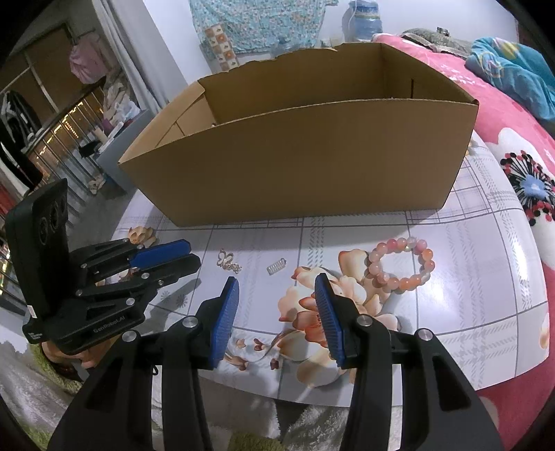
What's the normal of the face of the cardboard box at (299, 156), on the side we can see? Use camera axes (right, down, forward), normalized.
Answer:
(-0.09, 0.86, -0.50)
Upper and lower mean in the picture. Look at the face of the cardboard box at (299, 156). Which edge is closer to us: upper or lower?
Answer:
Upper.
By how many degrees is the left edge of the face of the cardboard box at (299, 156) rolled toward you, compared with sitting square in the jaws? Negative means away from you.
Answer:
-5
